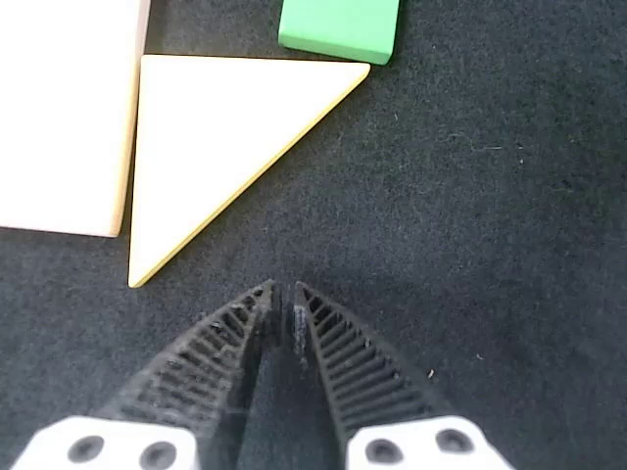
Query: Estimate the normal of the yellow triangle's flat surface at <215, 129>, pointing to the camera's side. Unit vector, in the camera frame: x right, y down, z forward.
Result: [0.05, -0.05, -1.00]
